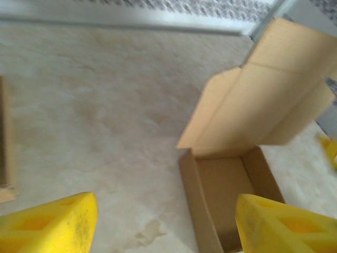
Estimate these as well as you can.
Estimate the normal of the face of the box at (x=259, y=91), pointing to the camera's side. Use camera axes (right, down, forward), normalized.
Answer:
(0.29, 0.74, -0.60)
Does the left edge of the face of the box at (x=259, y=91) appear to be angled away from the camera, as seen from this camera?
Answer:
no
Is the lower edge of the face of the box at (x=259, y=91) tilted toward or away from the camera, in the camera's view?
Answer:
away
